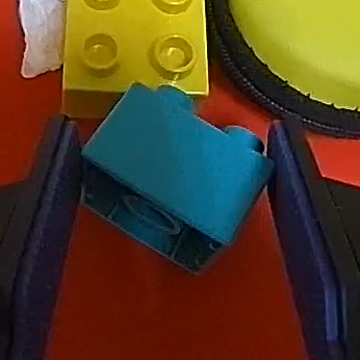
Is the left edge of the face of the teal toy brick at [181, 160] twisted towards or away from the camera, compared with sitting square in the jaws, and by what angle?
Towards the camera by 6°.
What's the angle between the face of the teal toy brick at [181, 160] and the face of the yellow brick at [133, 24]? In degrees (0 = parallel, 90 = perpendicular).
5°.
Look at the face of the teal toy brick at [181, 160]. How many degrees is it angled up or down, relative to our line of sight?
Up by 16°.
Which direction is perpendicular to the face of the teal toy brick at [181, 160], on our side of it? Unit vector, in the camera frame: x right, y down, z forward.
x=0.12, y=-0.25, z=-0.96
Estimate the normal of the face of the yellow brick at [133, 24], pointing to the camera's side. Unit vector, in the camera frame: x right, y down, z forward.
x=0.18, y=-0.20, z=-0.96
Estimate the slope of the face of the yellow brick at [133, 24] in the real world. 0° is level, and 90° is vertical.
3°.
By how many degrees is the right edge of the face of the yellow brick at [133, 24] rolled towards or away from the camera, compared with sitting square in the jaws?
Away from the camera by 9°.
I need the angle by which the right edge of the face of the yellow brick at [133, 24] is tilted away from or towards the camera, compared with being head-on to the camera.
Away from the camera by 7°.
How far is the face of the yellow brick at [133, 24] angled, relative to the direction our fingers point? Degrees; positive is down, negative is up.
-45
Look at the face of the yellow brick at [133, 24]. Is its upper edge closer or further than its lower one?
Further.
